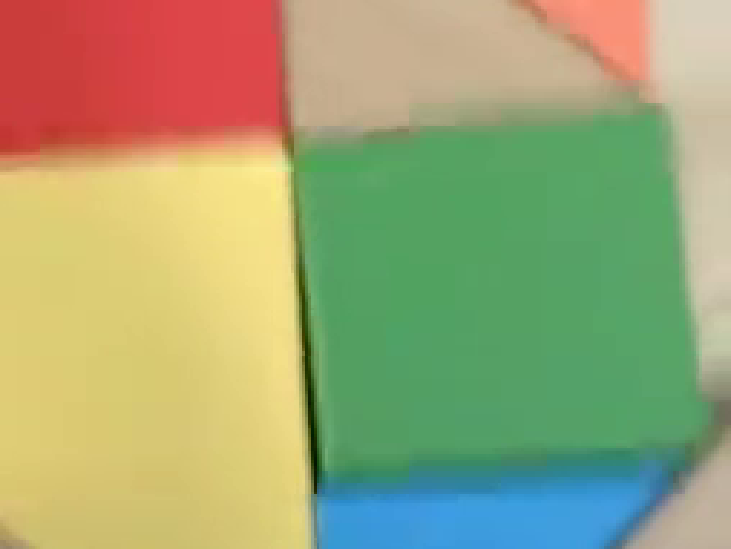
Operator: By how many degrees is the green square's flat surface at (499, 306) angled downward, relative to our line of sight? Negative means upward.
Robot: 0
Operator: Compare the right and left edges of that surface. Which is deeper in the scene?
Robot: Right.
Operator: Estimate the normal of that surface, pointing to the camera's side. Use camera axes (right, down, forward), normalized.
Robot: x=0.26, y=-0.03, z=-0.97
